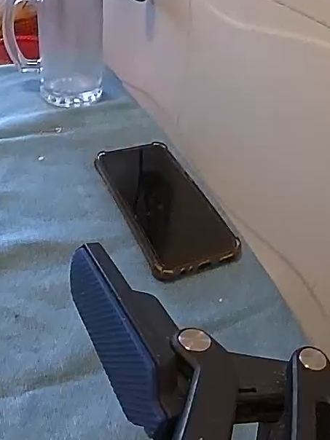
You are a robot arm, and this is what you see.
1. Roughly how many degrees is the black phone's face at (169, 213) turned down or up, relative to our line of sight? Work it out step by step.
Normal (right, down, forward): x=0.13, y=-0.73, z=-0.67
Result: 48° up
